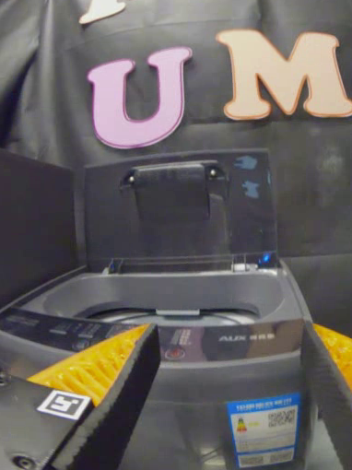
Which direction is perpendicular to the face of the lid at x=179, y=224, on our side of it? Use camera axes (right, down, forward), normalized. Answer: (-0.26, 0.05, -0.96)
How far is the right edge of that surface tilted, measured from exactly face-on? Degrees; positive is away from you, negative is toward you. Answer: -14
